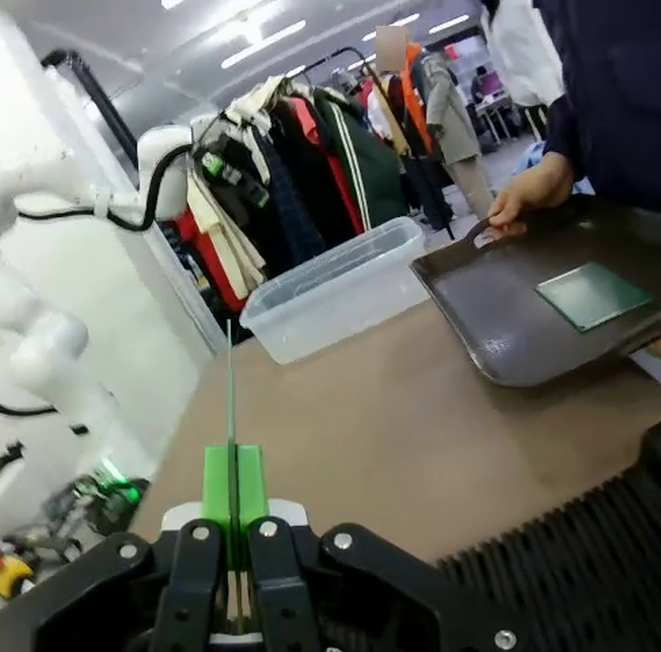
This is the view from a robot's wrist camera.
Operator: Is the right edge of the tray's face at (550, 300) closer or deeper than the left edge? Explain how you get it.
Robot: Normal (right, down, forward): [-0.45, -0.82, -0.35]
Result: closer
